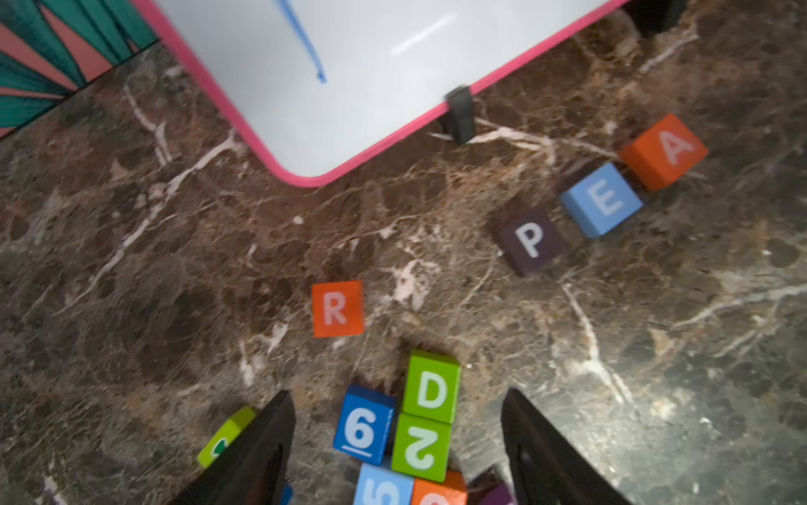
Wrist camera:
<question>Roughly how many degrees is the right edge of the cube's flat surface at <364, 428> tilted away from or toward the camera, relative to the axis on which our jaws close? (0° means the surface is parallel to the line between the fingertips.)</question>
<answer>4° toward.</answer>
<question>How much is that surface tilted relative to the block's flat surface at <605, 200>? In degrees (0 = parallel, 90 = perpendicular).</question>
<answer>0°.</answer>
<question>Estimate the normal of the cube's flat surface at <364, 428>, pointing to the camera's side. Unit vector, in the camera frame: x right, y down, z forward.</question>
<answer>x=-0.05, y=-0.09, z=-0.99</answer>
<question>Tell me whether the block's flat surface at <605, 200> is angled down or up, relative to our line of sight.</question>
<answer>Up.</answer>
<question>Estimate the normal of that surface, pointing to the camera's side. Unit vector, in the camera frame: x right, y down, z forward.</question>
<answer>x=-0.06, y=-0.08, z=-1.00</answer>
